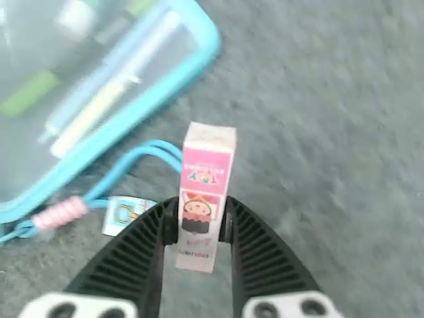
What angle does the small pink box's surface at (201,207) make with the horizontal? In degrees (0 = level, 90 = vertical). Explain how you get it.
Normal (right, down, forward): x=-0.09, y=0.53, z=-0.85
Up: x=0.18, y=-0.19, z=-0.96
Result: 46 deg
